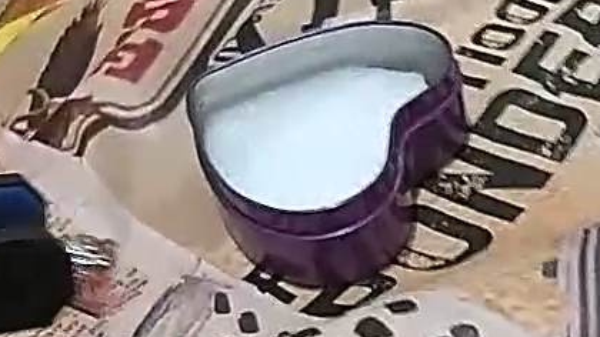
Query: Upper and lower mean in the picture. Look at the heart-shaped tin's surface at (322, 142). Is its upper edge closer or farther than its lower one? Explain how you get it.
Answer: Normal (right, down, forward): (-0.22, -0.75, -0.62)
Result: Farther
